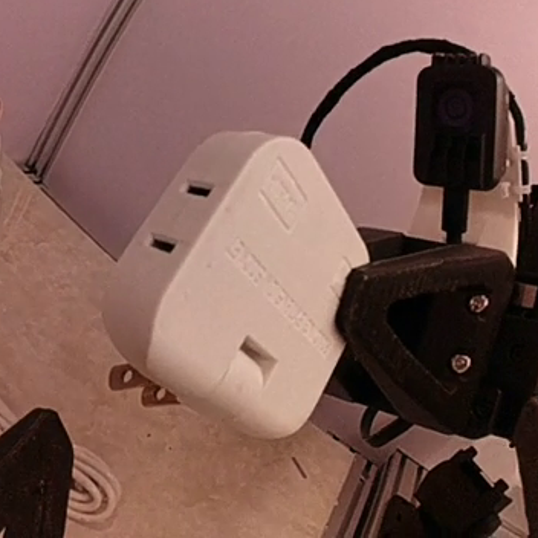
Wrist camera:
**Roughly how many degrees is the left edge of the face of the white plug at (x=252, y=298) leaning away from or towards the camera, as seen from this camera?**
Towards by 50°.

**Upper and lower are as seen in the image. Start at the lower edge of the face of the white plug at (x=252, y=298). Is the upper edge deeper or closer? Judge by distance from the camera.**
Closer.

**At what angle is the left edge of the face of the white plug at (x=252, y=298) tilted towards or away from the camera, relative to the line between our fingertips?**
Towards by 50°.

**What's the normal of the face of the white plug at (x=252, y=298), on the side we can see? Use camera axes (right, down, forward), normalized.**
[0.75, 0.23, -0.62]

